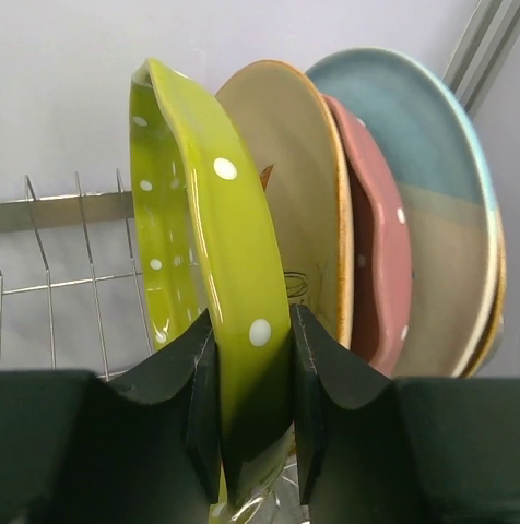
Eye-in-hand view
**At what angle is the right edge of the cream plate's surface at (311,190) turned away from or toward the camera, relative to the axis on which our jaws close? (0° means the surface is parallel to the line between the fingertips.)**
toward by 61 deg

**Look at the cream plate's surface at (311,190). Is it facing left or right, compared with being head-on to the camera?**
left

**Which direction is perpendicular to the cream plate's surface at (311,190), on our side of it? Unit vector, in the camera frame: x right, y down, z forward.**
x=-0.88, y=0.02, z=-0.47

